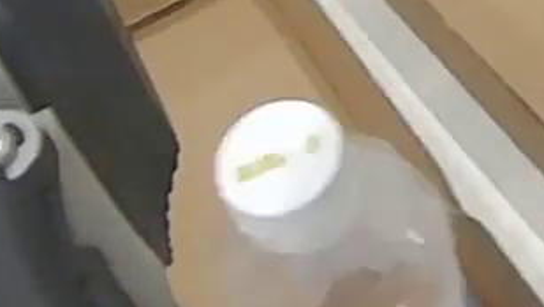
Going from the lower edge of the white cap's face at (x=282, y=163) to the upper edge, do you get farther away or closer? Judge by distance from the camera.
Farther away
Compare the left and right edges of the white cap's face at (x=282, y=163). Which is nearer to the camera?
Right
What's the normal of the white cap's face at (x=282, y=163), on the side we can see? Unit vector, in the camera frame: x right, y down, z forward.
(-0.22, -0.47, -0.86)
